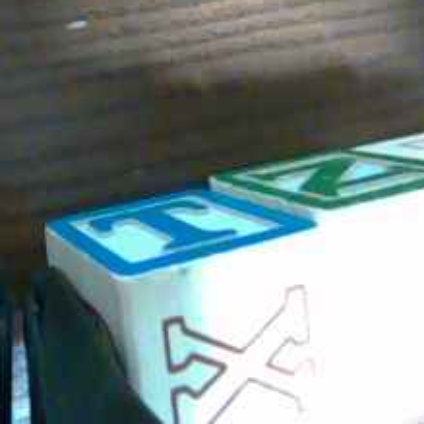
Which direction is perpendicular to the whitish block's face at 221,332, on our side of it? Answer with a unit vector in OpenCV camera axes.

[0.48, 0.24, -0.84]

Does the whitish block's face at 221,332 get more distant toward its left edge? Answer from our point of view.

no

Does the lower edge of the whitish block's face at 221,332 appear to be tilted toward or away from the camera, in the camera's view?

away from the camera

